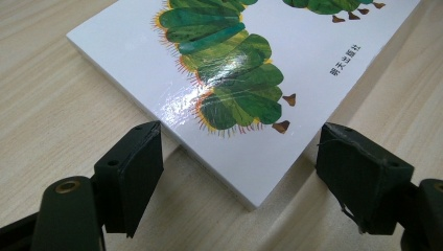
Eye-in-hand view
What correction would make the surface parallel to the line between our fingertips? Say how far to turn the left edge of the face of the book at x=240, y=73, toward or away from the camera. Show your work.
Normal (right, down, forward): [0.02, -0.39, -0.92]
Line between the fingertips: [1.00, 0.00, 0.00]
Result: turn it 1° away from the camera
